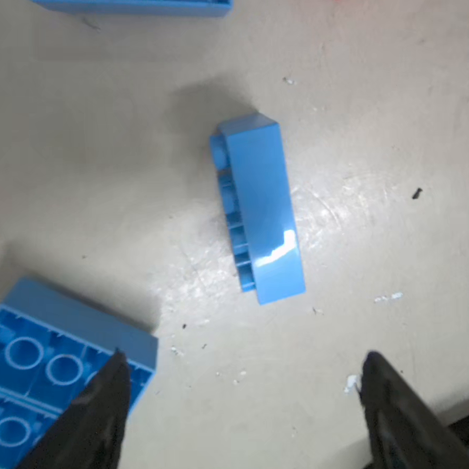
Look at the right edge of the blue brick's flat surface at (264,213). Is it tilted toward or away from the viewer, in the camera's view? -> Away from the viewer.
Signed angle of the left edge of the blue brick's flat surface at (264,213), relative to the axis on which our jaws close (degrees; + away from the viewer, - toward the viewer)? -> -7
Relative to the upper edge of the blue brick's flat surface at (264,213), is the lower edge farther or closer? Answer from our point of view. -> Farther.
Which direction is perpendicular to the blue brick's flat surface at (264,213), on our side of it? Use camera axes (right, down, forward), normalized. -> x=0.11, y=0.40, z=-0.91
